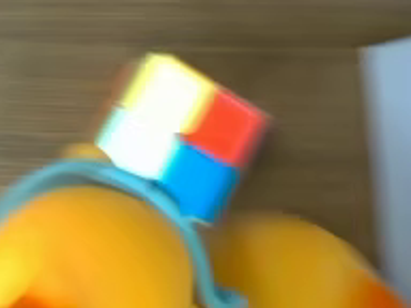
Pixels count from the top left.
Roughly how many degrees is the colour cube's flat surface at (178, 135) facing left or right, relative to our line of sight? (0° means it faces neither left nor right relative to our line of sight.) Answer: 13° right
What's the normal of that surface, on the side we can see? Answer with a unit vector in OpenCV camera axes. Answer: x=0.27, y=0.04, z=-0.96
